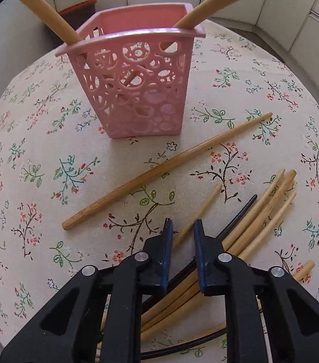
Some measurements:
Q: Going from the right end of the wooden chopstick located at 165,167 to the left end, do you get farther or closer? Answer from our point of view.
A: closer
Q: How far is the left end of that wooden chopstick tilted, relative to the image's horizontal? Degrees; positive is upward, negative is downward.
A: -29
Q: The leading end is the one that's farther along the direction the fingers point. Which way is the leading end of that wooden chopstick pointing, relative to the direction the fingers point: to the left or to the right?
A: to the right
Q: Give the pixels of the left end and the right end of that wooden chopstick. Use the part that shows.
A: 62,227 and 272,113
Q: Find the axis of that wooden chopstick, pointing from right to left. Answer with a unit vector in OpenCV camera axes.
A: x=-0.87, y=0.49, z=-0.12
